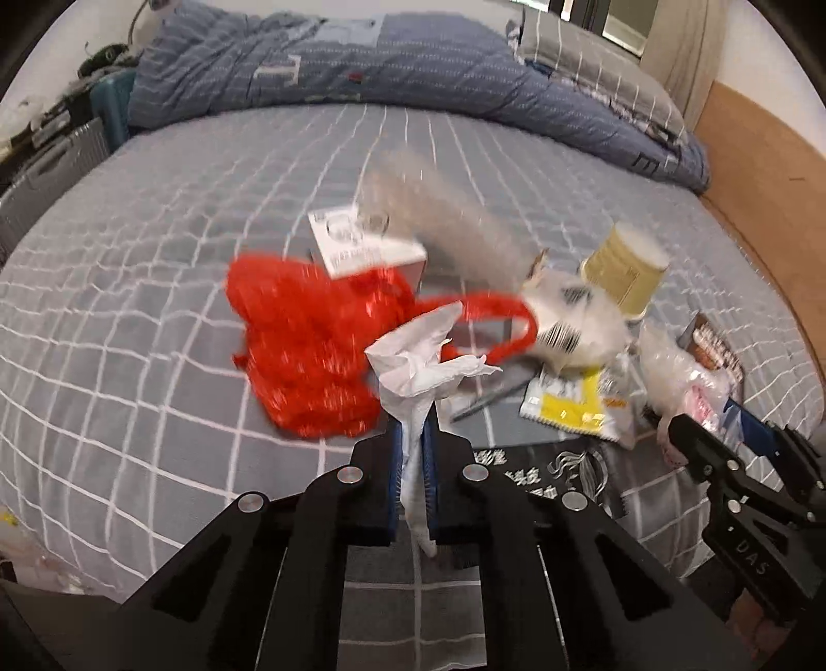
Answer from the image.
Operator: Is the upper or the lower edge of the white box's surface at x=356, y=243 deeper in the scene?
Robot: Upper
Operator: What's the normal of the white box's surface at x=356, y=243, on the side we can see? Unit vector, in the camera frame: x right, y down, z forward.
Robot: x=0.19, y=-0.53, z=-0.83
